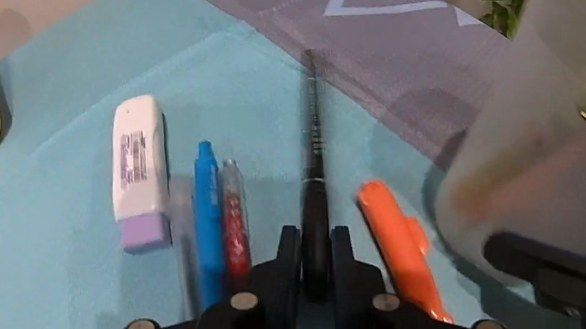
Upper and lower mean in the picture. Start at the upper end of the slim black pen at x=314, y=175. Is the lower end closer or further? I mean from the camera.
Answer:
closer
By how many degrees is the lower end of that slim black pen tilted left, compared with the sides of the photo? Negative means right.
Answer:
-1
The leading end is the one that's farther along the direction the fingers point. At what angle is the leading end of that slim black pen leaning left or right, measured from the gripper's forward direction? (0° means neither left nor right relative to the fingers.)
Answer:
1° left
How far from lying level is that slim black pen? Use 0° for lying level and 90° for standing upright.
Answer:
6°
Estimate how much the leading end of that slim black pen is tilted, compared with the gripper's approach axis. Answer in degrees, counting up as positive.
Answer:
33
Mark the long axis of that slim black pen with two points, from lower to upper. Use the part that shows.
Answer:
x=316, y=301 and x=312, y=49
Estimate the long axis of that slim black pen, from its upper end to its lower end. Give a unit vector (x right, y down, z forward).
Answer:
(-0.03, 0.76, -0.64)
